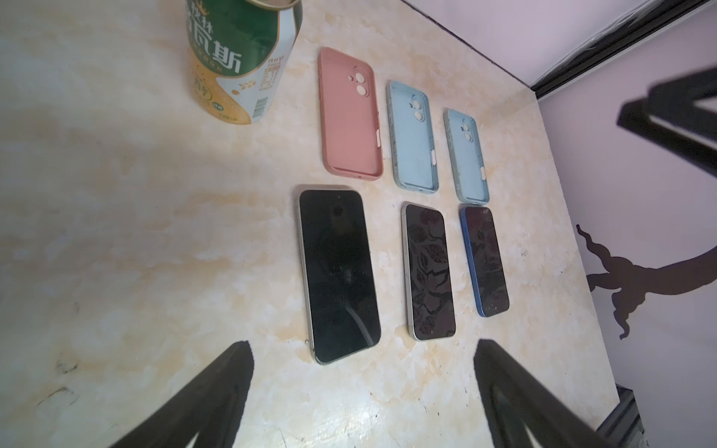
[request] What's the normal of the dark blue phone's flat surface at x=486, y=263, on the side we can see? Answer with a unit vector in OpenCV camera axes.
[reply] [0.51, -0.20, -0.83]
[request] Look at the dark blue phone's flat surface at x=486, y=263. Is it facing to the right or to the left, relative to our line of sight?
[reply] To the right.
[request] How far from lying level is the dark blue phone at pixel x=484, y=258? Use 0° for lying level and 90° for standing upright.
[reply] 1 degree.
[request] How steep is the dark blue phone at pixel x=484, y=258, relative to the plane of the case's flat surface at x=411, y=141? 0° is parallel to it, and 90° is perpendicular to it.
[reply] 1 degree.
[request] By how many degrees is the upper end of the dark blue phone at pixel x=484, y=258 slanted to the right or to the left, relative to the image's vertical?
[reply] To the left by 10 degrees.
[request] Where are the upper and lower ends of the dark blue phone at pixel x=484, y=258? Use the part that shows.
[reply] x=475, y=204 and x=494, y=316
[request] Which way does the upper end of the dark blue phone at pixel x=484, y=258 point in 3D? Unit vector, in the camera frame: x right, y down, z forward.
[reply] [-0.07, -0.98, 0.19]
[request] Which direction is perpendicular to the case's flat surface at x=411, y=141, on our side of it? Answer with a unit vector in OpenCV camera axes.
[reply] [0.52, -0.21, -0.83]
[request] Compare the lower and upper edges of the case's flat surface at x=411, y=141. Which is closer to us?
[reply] The lower edge.
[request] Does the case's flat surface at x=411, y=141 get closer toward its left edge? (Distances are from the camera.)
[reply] Yep.
